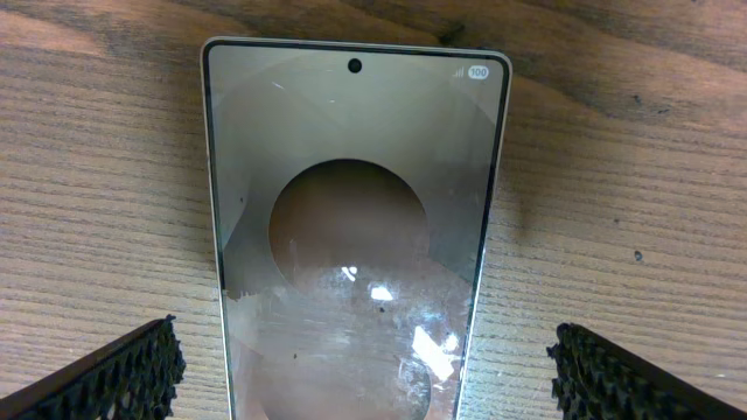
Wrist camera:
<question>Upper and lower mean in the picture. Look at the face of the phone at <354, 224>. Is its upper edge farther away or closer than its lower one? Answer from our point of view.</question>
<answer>Closer</answer>
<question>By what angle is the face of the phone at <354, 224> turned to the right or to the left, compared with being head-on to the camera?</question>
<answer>To the left by 3°</answer>
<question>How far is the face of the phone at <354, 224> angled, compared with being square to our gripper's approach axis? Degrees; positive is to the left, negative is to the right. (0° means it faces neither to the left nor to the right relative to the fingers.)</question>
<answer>0</answer>
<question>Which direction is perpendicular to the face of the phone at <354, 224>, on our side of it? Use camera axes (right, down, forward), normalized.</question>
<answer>[0.00, 0.31, -0.95]</answer>
